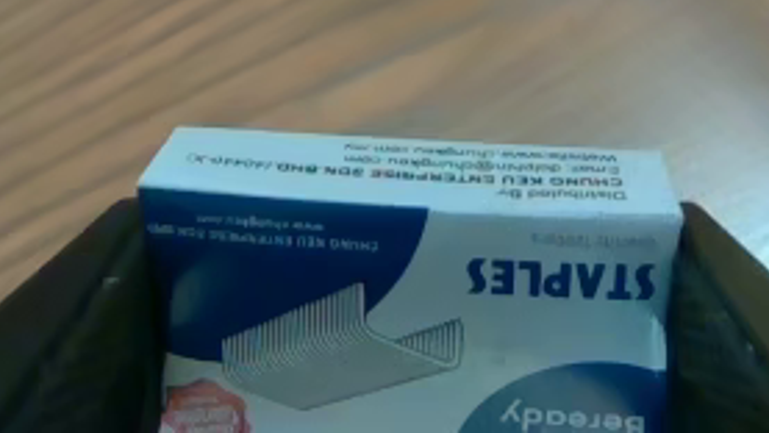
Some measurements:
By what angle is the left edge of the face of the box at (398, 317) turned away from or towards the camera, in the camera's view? 6 deg away
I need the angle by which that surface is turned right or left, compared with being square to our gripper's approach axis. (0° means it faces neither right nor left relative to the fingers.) 5 deg left
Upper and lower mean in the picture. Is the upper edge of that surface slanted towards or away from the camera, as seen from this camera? towards
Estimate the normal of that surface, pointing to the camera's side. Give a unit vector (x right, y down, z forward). x=-0.10, y=0.46, z=-0.88
